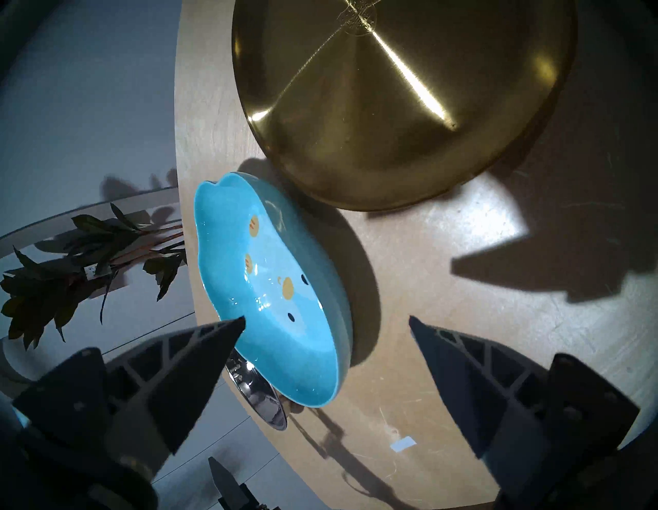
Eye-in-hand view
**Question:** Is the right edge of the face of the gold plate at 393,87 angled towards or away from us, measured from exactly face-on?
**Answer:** towards

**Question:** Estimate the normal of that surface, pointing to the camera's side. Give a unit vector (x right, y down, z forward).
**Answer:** [-0.66, 0.31, -0.69]

